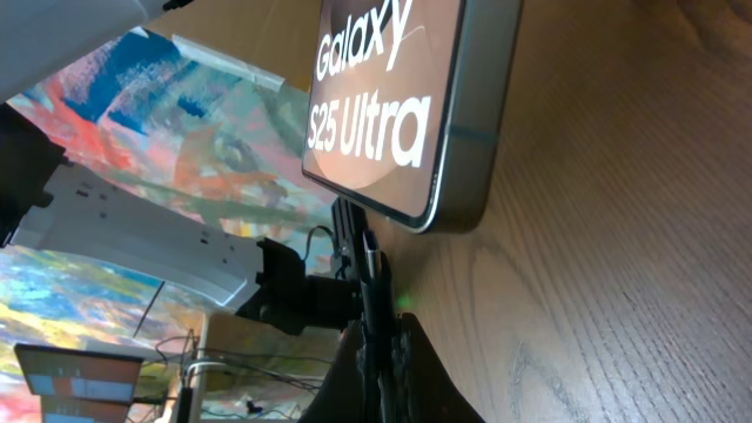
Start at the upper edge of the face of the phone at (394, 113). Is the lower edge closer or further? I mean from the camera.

Closer.

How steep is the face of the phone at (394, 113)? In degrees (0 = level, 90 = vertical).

10 deg.

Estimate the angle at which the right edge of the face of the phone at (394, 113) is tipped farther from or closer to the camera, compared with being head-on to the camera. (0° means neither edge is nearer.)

Closer to the camera by 65 deg.

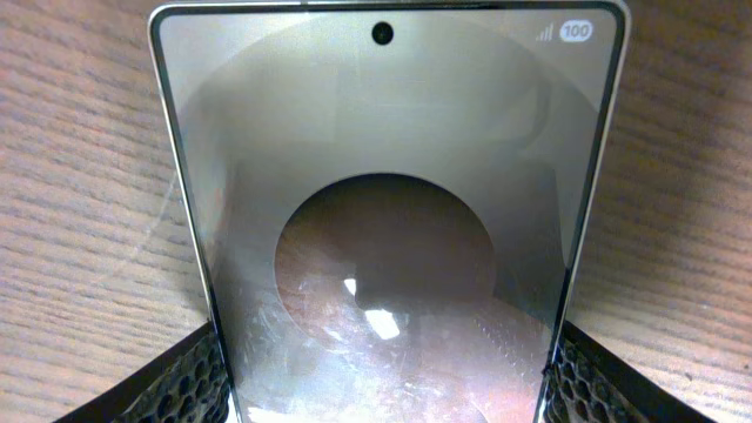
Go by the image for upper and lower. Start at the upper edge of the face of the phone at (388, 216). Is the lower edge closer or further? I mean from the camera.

Further.

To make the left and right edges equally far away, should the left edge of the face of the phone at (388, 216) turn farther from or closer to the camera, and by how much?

Turn it farther from the camera by 2 deg.

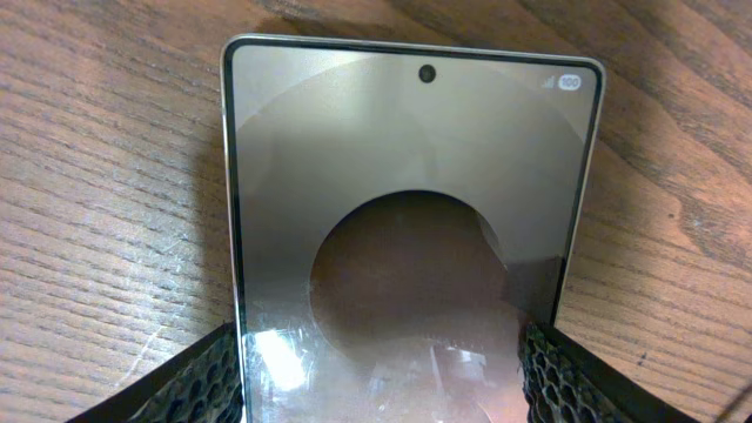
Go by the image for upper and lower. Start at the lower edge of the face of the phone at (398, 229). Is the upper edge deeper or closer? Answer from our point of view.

Closer.

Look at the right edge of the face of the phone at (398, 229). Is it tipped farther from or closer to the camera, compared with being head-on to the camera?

Farther from the camera.

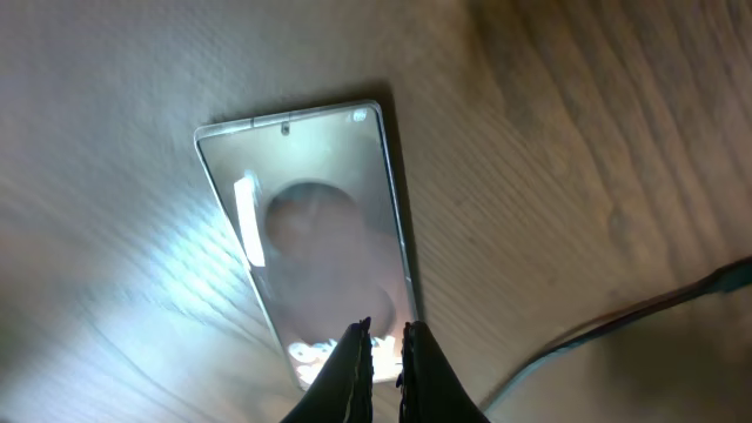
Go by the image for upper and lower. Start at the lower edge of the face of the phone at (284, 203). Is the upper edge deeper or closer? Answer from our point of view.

Closer.

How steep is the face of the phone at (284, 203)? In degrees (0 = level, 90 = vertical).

4 deg.

